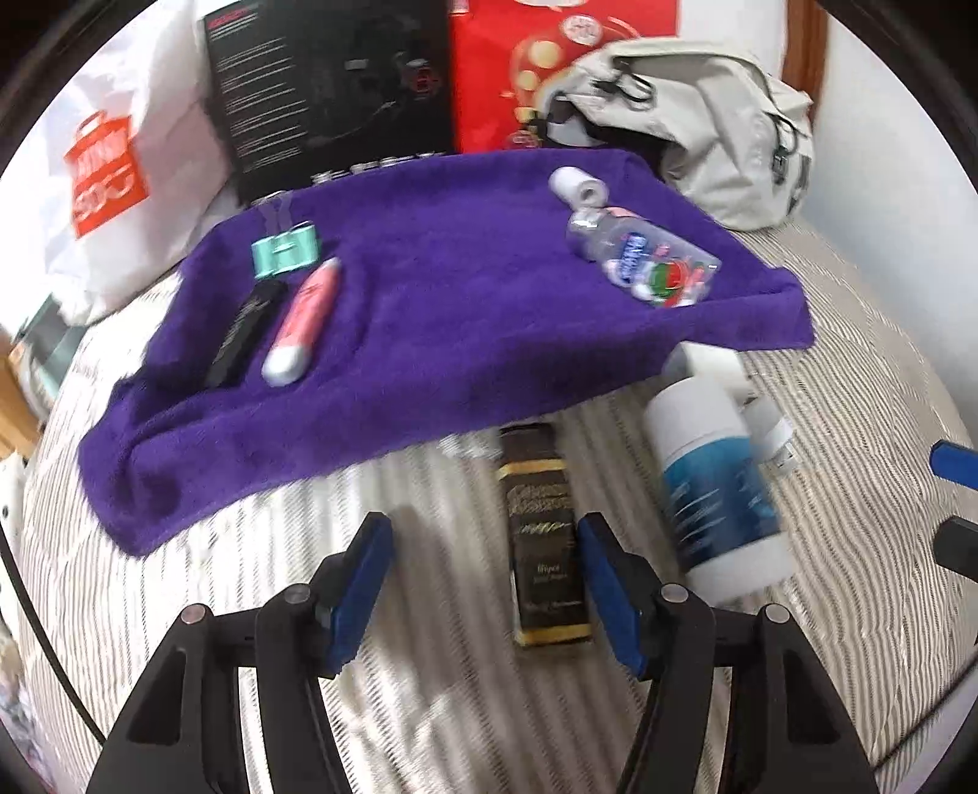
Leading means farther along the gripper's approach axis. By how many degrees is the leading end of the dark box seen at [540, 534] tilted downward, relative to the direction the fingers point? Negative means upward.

-35

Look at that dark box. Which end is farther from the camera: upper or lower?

upper

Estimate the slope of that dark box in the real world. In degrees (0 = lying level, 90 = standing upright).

6°

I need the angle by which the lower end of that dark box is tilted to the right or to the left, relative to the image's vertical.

8° right

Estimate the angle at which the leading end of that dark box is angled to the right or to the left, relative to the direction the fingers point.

4° left

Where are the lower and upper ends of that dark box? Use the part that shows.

[555, 645] and [523, 423]

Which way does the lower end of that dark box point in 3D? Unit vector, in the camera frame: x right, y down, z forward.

x=0.07, y=0.73, z=-0.68

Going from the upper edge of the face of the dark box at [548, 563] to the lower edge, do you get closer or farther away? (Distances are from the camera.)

closer

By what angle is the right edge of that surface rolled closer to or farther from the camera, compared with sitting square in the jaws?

3° closer

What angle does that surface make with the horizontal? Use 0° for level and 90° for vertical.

5°

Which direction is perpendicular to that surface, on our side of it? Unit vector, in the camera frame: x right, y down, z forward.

x=-0.03, y=-0.66, z=-0.75

